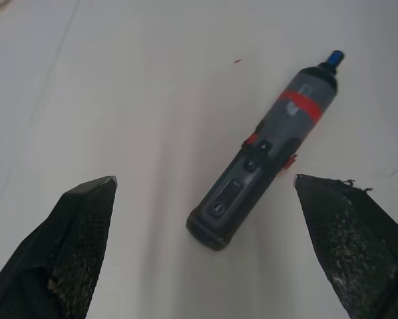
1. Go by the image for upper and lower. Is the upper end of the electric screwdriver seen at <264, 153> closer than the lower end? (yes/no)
no
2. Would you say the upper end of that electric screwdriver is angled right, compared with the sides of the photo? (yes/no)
yes
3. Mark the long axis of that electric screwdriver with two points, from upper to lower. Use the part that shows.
<339, 51> and <199, 241>
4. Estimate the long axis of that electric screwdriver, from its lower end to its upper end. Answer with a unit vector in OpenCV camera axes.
[0.61, -0.77, 0.19]
